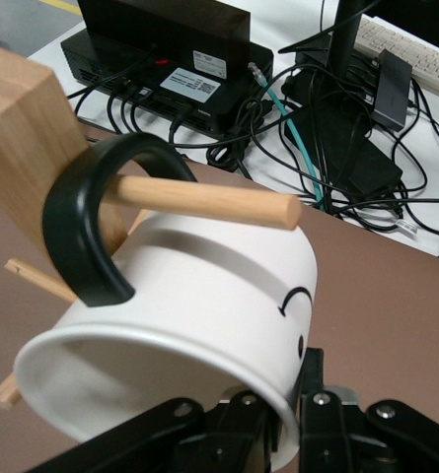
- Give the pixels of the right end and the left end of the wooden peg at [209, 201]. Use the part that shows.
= [301, 214] and [104, 187]
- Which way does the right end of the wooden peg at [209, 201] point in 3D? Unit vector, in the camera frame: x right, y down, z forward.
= x=0.84, y=0.15, z=-0.53
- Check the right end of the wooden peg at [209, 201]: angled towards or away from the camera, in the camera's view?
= towards the camera
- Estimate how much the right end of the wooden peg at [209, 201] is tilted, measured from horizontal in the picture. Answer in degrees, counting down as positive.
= 8
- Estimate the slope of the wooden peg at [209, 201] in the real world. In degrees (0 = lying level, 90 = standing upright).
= 19 deg
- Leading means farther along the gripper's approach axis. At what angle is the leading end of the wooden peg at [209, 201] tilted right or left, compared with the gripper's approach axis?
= 72 deg left
